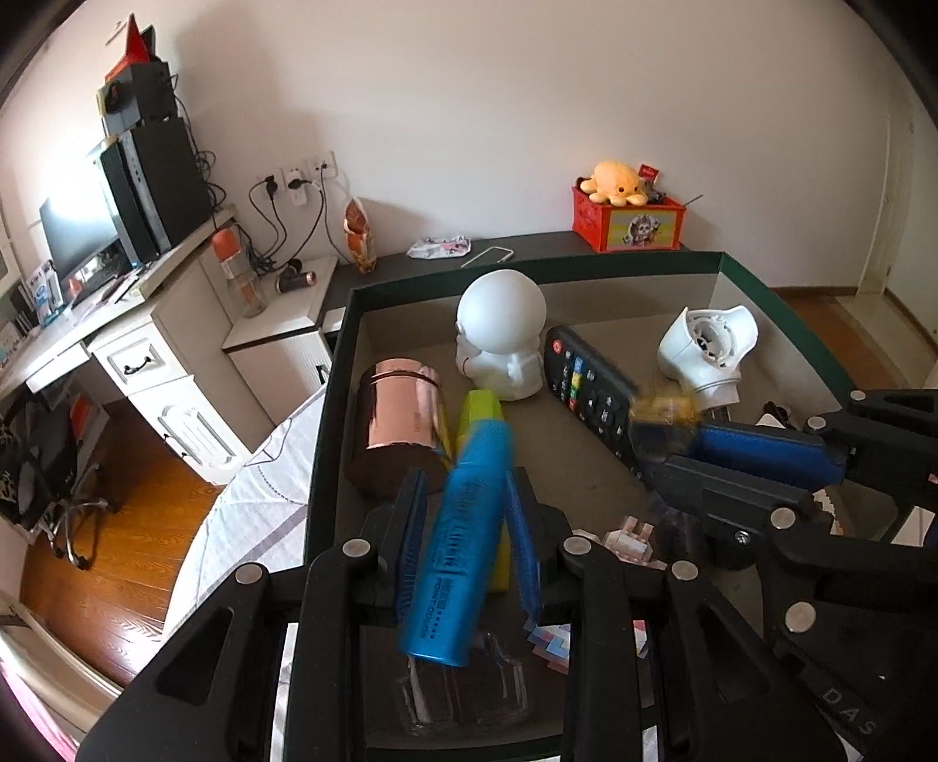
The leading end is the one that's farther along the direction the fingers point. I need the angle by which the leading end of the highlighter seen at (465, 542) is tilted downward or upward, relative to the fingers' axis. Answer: up by 33°
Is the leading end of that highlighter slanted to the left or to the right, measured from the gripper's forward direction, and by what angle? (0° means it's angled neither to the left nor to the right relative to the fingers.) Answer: right by 18°
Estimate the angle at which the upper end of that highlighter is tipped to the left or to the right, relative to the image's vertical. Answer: right by 16°
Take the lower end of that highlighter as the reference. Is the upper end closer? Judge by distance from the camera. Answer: no
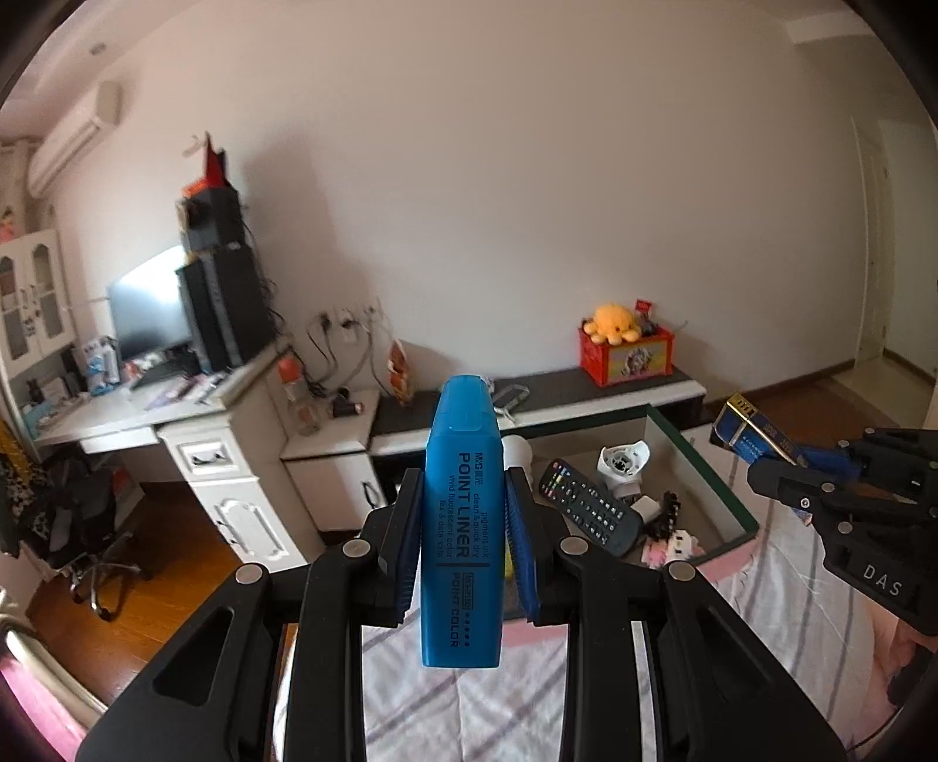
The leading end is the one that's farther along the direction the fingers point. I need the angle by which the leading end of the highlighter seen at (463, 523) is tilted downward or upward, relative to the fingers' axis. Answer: up by 39°
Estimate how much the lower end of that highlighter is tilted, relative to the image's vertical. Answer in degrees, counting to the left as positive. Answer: 1
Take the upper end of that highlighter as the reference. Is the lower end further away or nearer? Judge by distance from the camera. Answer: nearer
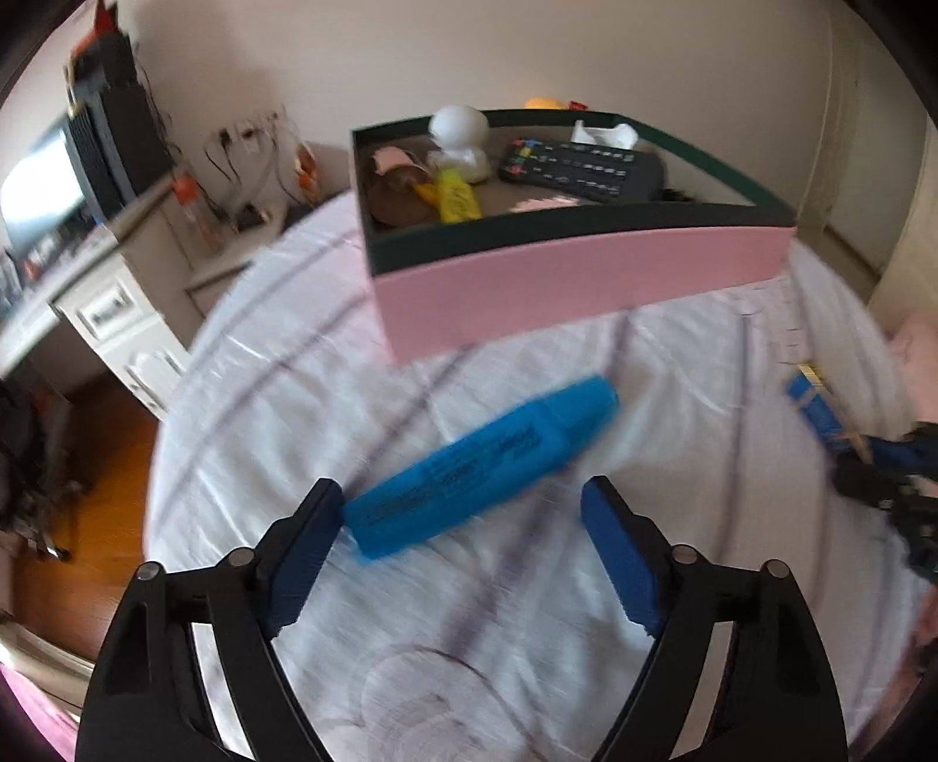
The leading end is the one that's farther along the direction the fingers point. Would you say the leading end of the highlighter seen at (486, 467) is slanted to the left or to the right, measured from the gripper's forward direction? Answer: right
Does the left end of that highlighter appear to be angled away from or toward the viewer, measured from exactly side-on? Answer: toward
